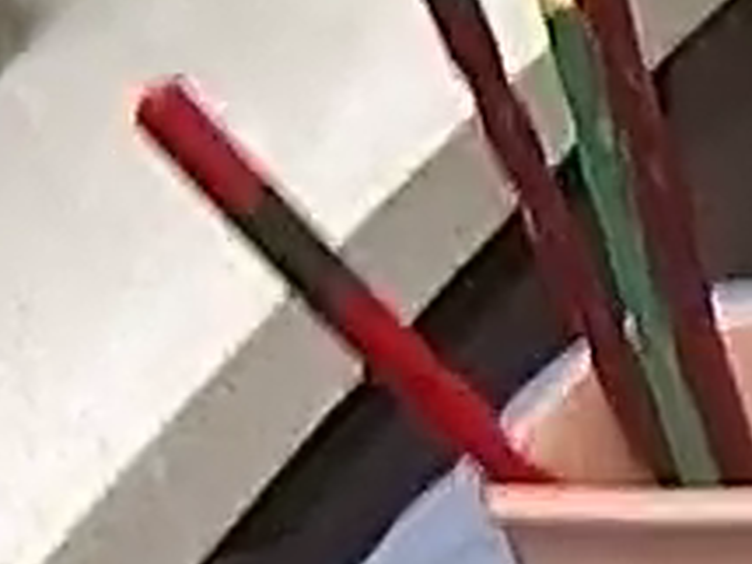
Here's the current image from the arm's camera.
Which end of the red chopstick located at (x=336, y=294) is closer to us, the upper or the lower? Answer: The upper end.
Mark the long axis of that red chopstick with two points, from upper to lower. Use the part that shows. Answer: (x=145, y=87) and (x=535, y=495)
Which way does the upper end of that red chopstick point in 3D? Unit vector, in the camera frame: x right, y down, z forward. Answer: [-0.67, -0.66, -0.34]
